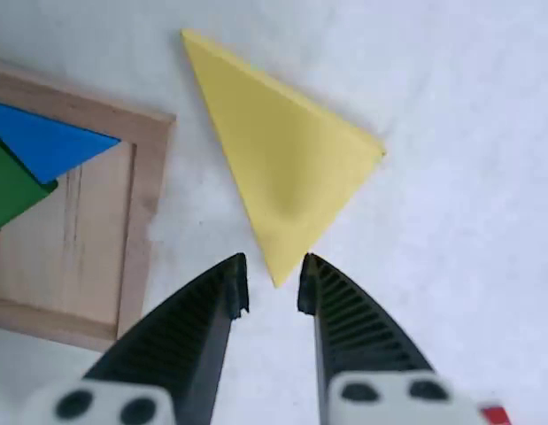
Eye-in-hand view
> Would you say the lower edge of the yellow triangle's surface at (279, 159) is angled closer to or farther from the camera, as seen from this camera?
farther from the camera
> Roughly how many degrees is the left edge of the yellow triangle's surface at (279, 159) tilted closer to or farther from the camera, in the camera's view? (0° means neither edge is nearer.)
6° farther from the camera
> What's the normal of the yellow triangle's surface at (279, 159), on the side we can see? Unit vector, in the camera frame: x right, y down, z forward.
x=-0.11, y=0.52, z=-0.84
